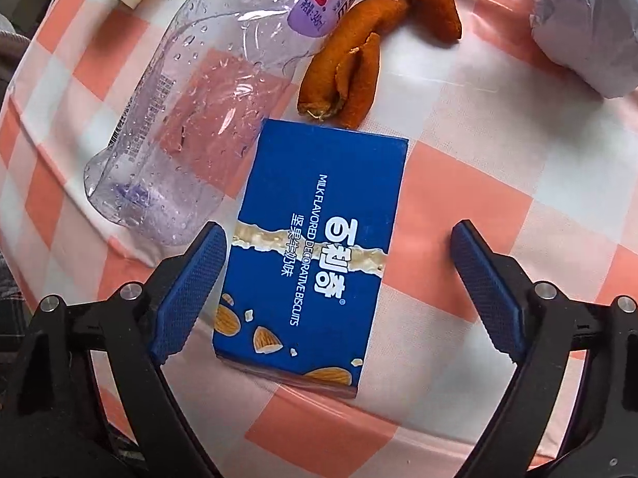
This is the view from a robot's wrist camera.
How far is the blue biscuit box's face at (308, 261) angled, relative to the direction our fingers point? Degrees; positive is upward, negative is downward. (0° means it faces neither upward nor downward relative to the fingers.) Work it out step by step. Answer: Normal (right, down, forward): (-0.18, 0.02, -0.98)
Fingers: (0.06, -0.53, 0.85)
Result: 31
